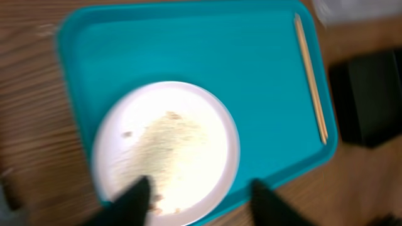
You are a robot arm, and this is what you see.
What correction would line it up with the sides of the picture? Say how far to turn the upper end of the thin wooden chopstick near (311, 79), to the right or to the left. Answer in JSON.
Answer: {"turn": "right", "degrees": 13}
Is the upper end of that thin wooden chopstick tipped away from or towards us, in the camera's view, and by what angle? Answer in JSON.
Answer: {"direction": "towards", "degrees": 2}
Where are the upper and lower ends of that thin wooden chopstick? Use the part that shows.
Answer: (296, 14) and (325, 144)
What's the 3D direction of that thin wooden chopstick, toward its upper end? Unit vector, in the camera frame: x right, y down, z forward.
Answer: [-0.25, -0.97, -0.05]
